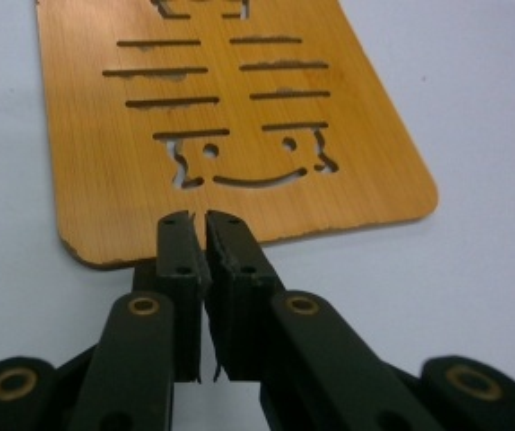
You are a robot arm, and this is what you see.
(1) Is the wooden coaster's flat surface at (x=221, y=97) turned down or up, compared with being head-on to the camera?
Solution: up
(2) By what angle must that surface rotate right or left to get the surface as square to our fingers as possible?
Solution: turn it left by 11°
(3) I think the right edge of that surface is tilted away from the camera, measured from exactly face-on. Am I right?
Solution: yes
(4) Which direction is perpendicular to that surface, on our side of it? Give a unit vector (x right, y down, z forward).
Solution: x=0.35, y=-0.43, z=-0.84
